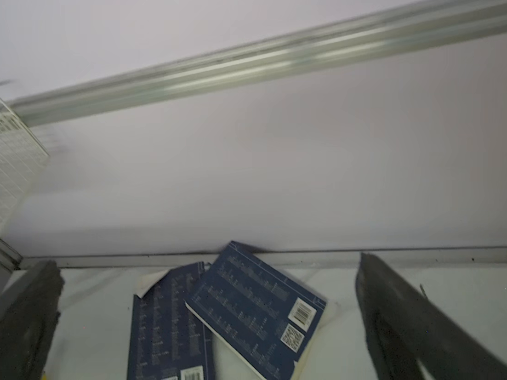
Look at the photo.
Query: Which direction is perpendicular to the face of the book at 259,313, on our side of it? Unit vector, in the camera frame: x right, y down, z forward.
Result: (-0.08, -0.67, -0.73)
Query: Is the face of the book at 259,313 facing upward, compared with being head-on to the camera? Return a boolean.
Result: true
